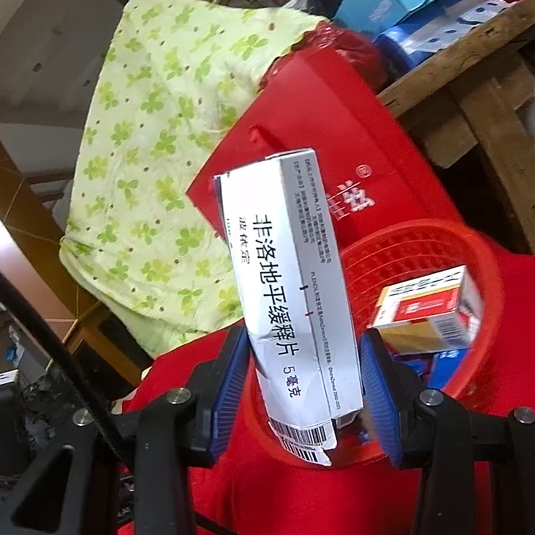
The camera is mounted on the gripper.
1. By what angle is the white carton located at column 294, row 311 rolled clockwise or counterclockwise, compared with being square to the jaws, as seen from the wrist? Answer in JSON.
{"direction": "counterclockwise", "degrees": 10}
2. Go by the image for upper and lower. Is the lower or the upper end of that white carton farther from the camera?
Lower
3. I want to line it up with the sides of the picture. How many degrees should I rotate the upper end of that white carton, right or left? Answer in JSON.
{"turn": "right", "degrees": 10}
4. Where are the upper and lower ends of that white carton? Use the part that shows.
column 267, row 155 and column 324, row 465
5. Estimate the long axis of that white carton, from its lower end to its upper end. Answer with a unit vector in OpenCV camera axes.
[-0.18, -0.97, -0.15]
